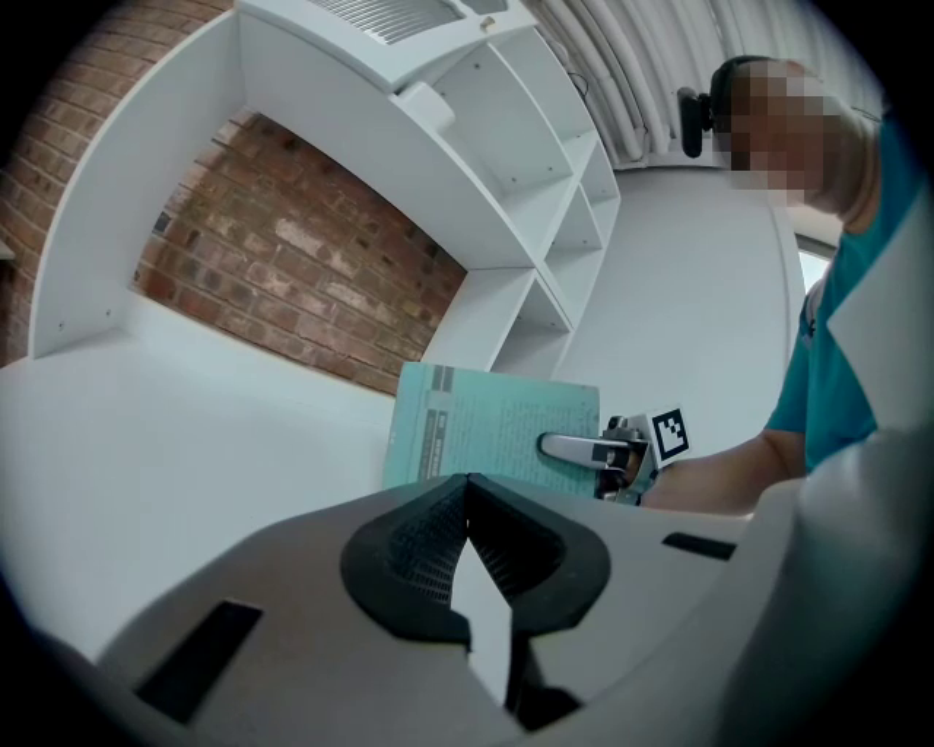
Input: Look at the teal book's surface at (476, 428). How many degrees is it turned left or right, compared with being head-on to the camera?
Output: 2 degrees right.
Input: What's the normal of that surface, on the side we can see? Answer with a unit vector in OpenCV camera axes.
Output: (-0.01, -0.18, -0.98)
